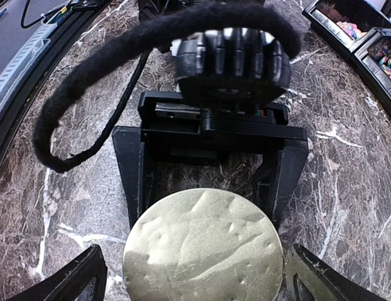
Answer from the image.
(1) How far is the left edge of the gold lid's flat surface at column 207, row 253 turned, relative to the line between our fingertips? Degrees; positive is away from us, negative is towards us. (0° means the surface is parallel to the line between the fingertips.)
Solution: -1
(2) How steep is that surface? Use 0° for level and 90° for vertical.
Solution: 3°
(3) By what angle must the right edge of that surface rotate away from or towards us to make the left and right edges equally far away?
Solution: turn it 4° towards us
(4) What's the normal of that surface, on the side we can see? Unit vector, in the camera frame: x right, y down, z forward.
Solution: (0.02, -0.48, -0.88)
